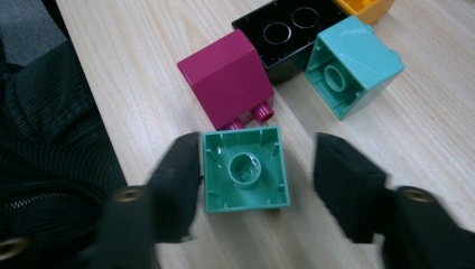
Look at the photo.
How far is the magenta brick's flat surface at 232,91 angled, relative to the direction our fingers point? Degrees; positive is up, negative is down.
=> -3
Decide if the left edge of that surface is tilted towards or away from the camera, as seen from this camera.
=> Towards the camera.
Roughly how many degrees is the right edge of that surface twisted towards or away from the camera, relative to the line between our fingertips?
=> 17° away from the camera.
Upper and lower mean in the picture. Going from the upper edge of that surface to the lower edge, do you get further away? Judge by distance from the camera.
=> Yes.
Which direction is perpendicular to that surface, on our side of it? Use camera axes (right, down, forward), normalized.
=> (0.29, 0.34, -0.89)
